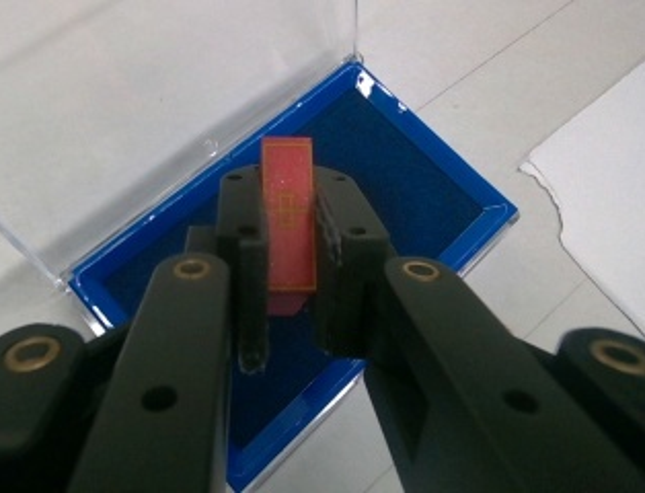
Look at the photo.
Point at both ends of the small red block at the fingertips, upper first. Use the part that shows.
x=287, y=137 and x=294, y=315
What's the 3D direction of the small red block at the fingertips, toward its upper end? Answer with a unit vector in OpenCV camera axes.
[-0.05, -0.98, 0.18]
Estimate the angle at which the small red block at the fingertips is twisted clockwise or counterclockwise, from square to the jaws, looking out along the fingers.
Counterclockwise by 1 deg
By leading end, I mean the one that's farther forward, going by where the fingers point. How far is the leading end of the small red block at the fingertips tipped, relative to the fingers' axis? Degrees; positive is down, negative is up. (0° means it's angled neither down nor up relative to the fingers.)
-62
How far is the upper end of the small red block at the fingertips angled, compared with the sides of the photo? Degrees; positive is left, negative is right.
2
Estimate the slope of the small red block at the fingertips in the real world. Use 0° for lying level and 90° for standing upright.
6 deg
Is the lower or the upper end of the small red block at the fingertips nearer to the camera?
Lower
